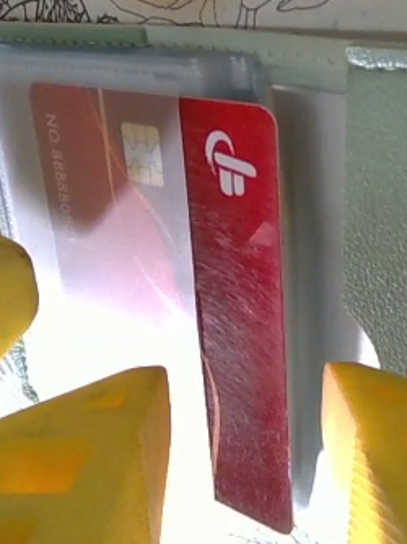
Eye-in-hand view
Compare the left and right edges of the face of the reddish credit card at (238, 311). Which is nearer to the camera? the right edge
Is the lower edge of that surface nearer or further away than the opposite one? further away
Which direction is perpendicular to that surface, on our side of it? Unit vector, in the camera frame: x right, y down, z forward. x=-0.60, y=0.45, z=-0.66
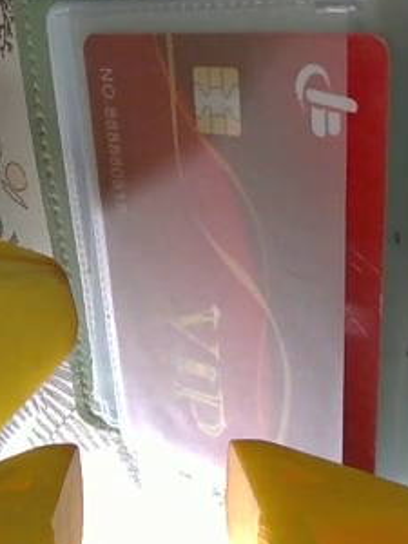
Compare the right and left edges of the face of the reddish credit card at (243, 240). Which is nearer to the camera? the right edge
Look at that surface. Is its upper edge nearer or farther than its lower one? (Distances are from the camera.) nearer
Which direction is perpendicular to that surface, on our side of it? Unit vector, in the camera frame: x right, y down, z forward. x=-0.58, y=0.40, z=-0.71
